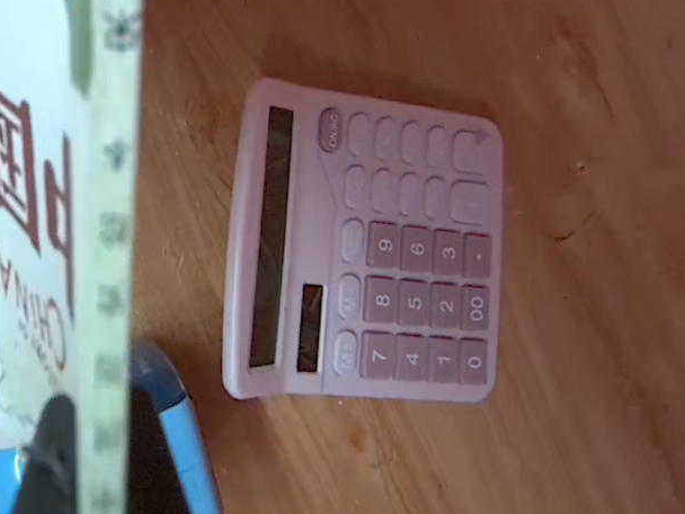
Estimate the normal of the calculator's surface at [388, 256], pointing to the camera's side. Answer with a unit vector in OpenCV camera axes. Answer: x=0.56, y=0.13, z=-0.82
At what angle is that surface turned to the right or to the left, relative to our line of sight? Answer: To the right by 37 degrees.
